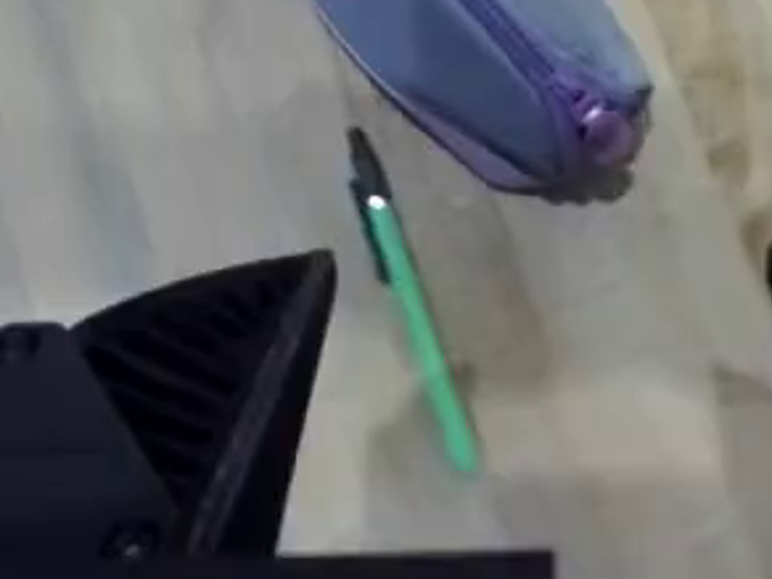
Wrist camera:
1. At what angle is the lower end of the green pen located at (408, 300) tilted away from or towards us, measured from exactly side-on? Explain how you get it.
Ends: lower (471, 473); upper (348, 130)
Axis, upper to lower (right, down, forward): x=0.34, y=0.94, z=-0.08
Result: 4 degrees towards.
